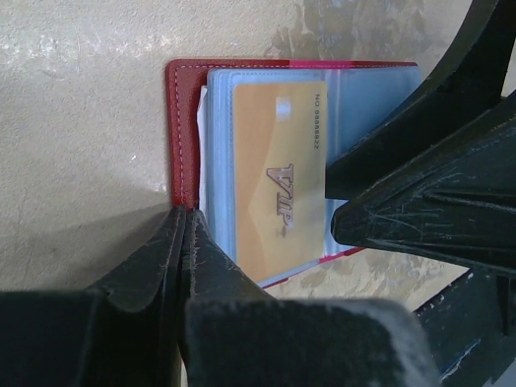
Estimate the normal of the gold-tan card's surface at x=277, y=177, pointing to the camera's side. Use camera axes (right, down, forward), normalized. x=0.65, y=0.20, z=-0.74
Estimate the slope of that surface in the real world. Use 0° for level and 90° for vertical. 1°
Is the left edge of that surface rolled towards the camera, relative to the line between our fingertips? yes
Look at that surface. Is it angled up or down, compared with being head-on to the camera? down
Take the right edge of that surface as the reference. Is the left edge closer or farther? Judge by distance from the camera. closer
